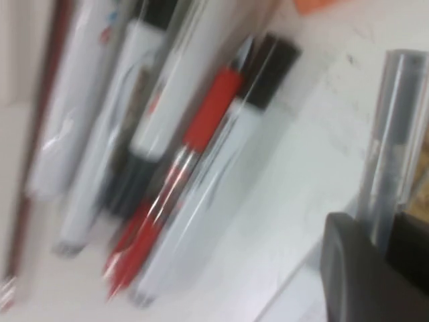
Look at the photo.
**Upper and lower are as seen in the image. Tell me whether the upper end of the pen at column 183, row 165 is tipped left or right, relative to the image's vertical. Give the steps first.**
Ends: upper column 250, row 37; lower column 113, row 297
Result: Right.

